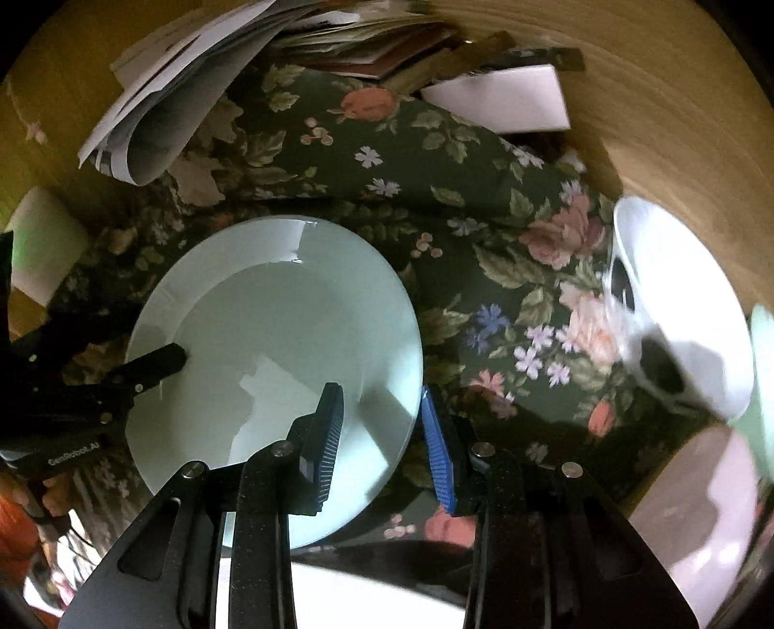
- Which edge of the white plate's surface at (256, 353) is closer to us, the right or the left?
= Right.
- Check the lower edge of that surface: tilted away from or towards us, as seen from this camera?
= Towards.
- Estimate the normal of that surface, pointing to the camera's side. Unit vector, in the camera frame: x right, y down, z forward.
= (-0.11, -0.36, -0.93)
